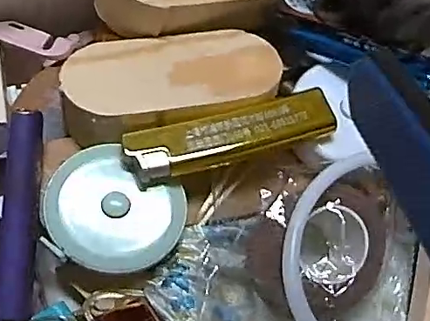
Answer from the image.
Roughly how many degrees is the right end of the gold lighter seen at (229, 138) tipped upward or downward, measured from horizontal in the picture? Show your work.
Ends: right (331, 106); left (125, 163)
Result: upward by 15°
